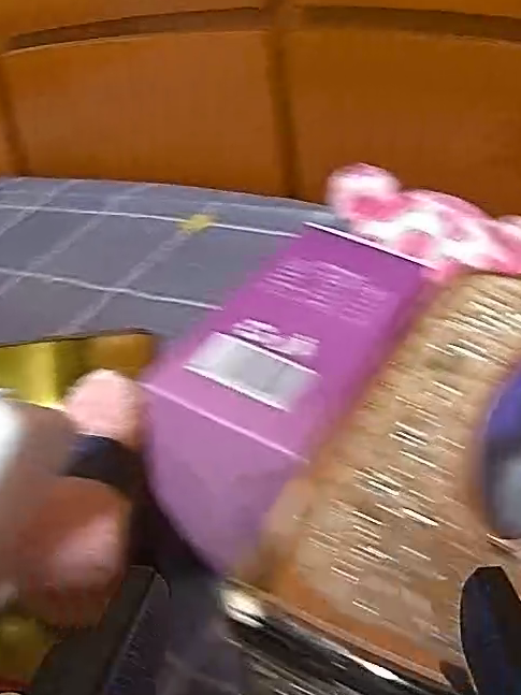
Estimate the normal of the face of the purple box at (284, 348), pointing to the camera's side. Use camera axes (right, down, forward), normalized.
(0.03, -0.73, -0.68)
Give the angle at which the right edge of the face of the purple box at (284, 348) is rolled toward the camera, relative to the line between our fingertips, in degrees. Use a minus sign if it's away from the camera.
-5
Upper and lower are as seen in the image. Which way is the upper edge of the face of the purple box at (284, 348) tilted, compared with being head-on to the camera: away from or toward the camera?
Away
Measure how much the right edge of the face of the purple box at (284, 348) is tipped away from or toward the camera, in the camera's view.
Away by 4°
